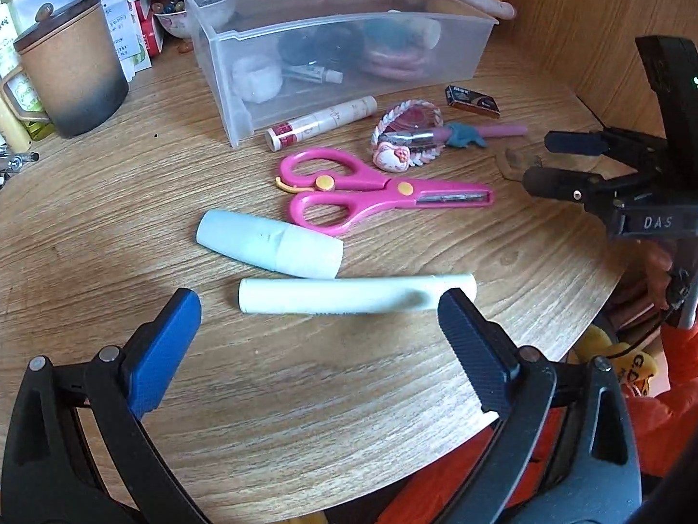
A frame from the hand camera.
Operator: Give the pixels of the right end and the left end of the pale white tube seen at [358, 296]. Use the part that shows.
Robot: [476, 284] and [239, 297]
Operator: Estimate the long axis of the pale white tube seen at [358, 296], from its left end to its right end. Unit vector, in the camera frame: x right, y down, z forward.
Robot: (0.99, -0.03, 0.15)
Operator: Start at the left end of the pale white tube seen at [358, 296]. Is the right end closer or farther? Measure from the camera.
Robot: Farther.
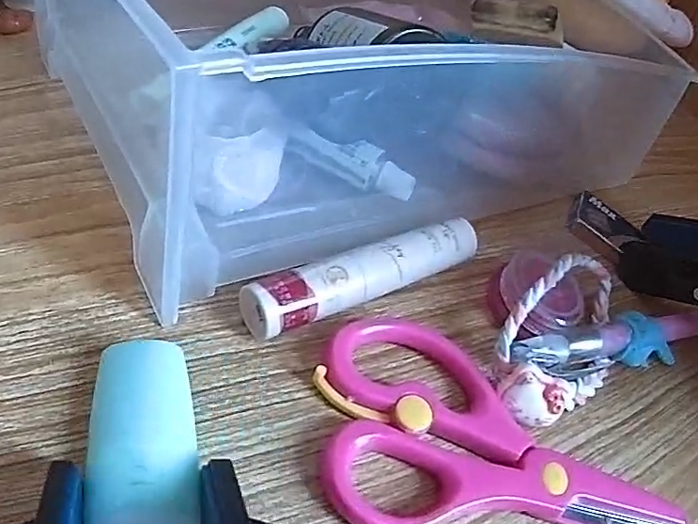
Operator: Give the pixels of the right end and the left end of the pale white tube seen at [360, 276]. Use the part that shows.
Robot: [475, 234] and [242, 318]
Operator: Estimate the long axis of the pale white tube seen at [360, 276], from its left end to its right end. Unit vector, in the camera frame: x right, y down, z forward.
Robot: (0.78, -0.27, 0.57)
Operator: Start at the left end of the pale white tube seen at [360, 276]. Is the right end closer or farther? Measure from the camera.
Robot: Farther.
